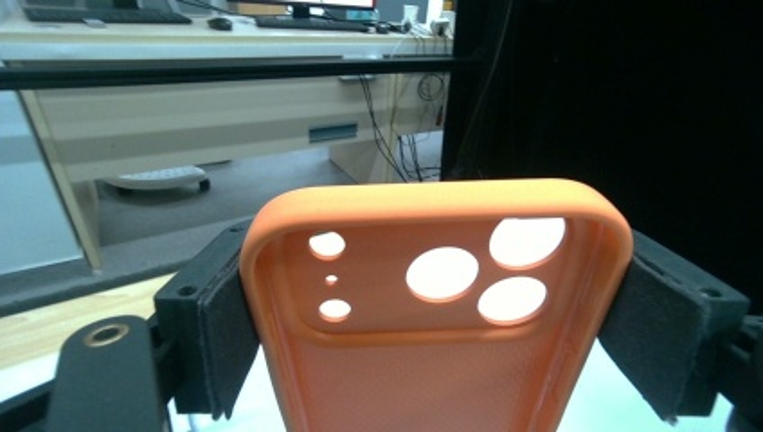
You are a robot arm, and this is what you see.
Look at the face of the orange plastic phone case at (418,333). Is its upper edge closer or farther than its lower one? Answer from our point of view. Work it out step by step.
Normal (right, down, forward): (0.01, 0.46, -0.89)
Result: Closer
